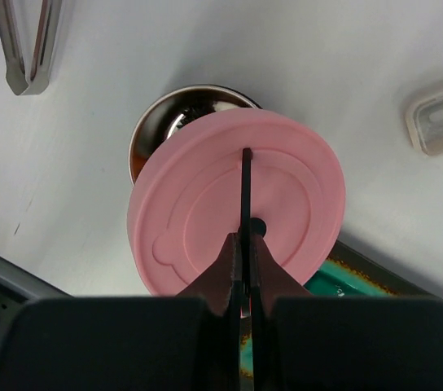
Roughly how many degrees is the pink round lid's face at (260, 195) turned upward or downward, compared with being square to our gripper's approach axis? 24° up.
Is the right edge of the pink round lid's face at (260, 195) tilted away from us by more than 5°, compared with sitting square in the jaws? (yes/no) Yes.
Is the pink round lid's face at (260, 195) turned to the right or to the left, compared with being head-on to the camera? Right.
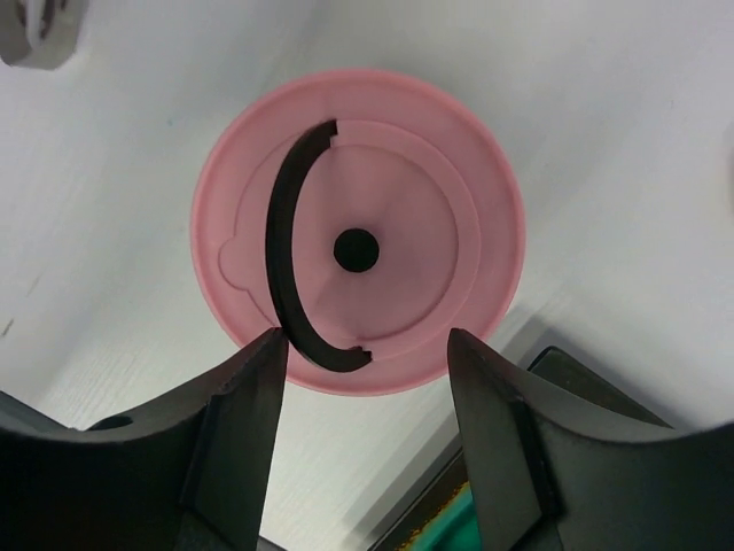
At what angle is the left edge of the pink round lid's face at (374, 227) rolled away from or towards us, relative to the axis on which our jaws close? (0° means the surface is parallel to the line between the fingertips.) 3° away.
